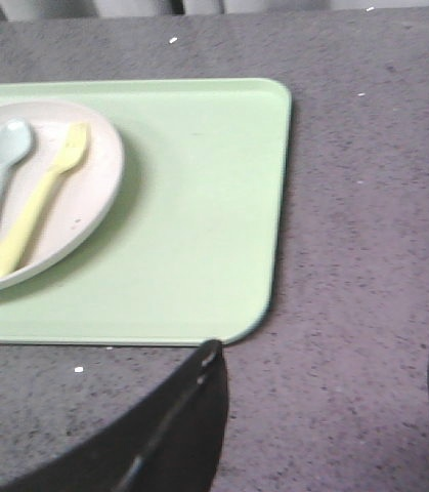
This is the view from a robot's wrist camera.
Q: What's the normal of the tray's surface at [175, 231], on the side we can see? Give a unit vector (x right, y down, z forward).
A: [-0.23, -0.58, -0.78]
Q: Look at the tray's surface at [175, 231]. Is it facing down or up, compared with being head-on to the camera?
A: Up
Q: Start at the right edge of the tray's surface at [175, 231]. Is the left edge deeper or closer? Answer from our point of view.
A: Deeper
